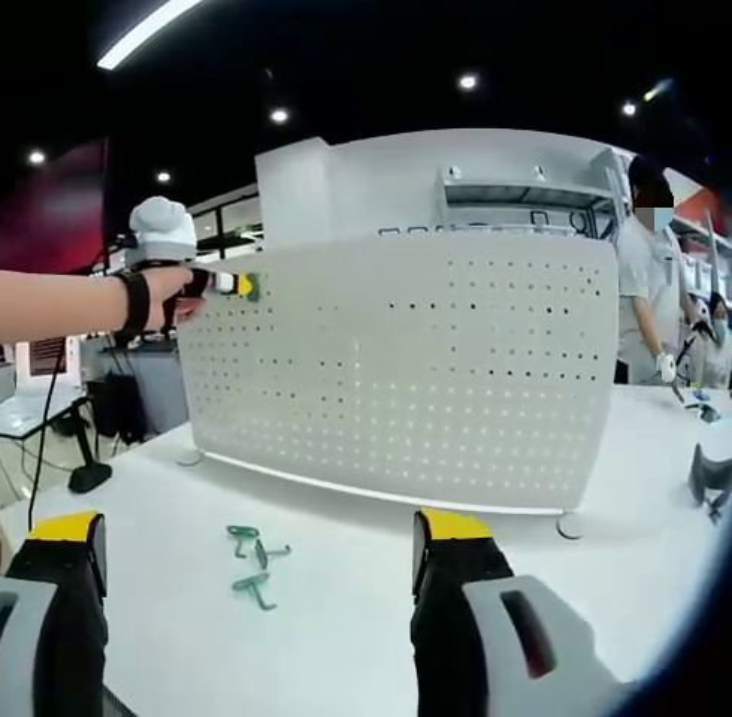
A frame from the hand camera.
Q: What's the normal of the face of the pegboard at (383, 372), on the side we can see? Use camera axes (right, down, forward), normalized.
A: x=-0.27, y=0.21, z=-0.94
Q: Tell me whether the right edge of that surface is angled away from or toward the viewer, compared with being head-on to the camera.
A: toward
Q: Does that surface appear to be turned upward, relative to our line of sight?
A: no
